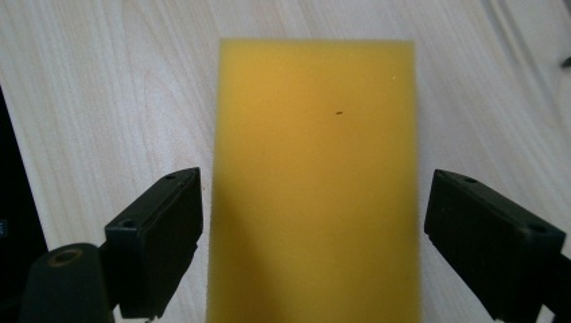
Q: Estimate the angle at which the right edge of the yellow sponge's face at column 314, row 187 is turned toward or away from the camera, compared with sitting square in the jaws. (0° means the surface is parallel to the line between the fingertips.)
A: Toward by 2°
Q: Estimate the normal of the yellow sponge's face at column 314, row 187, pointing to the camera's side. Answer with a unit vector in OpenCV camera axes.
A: (-0.02, -0.10, -0.99)
